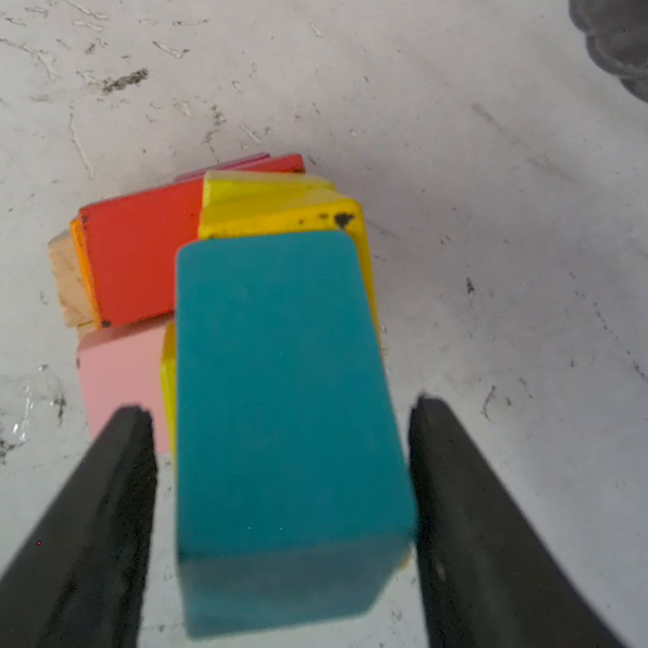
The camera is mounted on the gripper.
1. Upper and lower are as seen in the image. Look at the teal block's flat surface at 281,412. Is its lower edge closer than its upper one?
yes
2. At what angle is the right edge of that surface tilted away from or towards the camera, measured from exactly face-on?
1° away from the camera
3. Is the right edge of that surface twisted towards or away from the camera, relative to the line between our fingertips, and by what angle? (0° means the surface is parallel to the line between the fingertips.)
0°
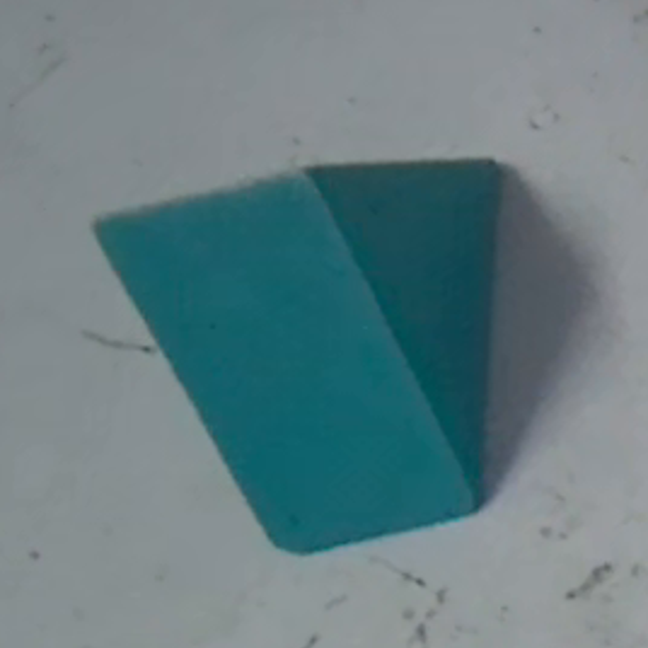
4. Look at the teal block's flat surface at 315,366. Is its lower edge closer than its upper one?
no
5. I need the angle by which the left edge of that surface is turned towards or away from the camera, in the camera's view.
34° away from the camera
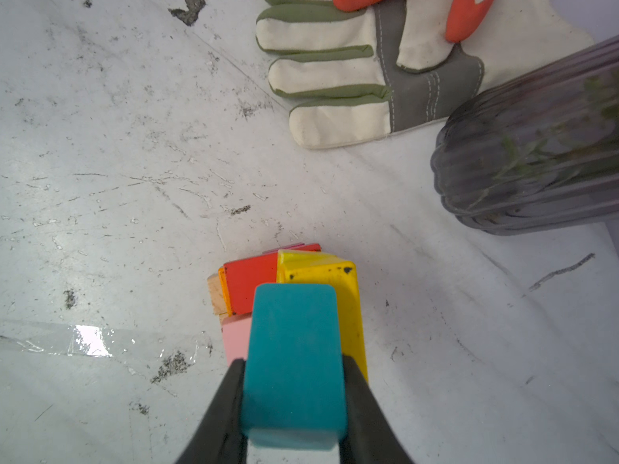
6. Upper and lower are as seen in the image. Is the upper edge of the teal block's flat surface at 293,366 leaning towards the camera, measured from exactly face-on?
no
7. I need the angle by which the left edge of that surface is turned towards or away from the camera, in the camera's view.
0°
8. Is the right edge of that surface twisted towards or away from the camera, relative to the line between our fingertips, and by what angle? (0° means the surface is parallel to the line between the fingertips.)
1° towards the camera
